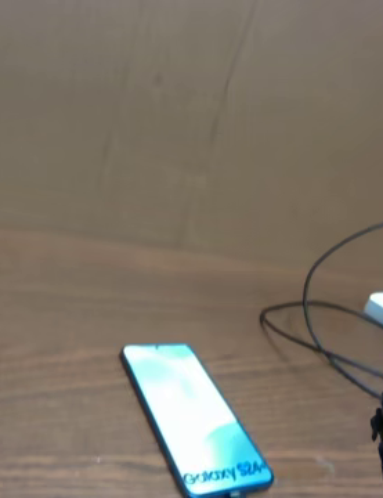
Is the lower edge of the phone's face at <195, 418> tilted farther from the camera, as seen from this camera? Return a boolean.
False
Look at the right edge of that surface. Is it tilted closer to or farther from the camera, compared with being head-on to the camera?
Farther from the camera
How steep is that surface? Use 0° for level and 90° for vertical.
1°
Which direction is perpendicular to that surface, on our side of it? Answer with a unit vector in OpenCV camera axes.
[0.28, -0.88, -0.39]
